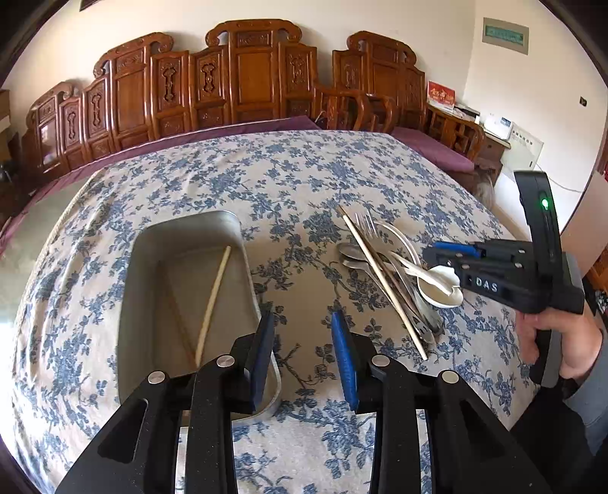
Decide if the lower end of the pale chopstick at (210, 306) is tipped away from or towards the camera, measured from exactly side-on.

Towards the camera.

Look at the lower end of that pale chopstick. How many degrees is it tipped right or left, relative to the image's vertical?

Left by 16°.

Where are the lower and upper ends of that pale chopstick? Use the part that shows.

(195, 367) and (229, 245)

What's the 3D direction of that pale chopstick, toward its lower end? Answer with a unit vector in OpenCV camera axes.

[-0.04, 0.72, -0.69]

